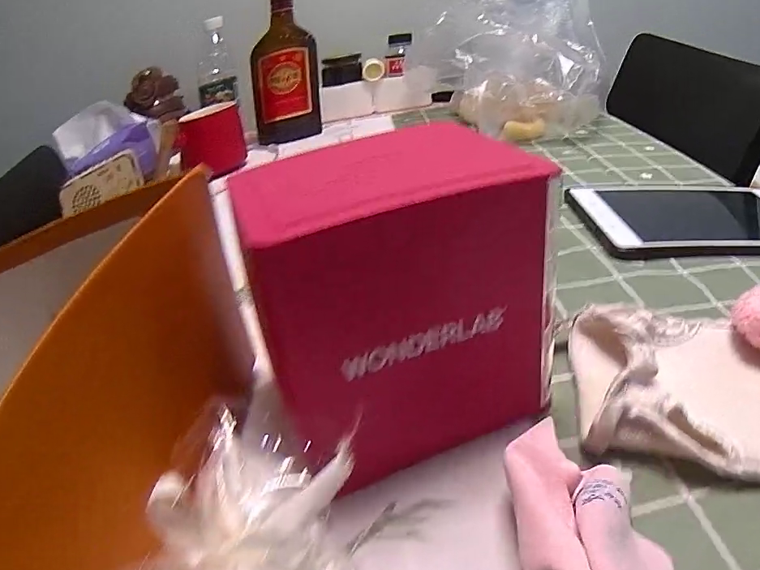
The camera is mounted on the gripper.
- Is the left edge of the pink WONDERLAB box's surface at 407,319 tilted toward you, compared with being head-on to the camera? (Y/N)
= Y
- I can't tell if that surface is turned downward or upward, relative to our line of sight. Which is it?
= down
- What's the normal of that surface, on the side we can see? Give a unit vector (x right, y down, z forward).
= (0.32, 0.37, -0.87)
